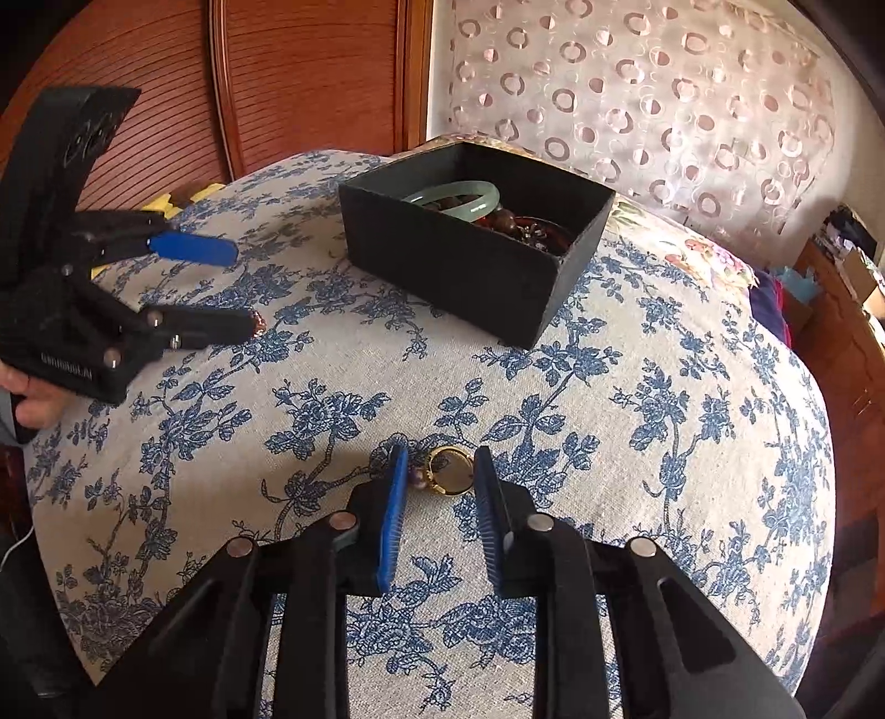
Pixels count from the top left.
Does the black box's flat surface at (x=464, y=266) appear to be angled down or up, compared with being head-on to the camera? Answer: down
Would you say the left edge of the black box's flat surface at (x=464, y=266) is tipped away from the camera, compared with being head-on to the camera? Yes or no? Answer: yes
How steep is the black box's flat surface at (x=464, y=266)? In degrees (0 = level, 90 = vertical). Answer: 90°
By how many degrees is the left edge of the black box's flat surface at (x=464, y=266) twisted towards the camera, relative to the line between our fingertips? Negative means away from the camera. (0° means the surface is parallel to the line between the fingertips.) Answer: -35
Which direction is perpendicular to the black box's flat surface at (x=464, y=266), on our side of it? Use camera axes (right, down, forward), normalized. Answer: (-0.57, 0.62, -0.53)
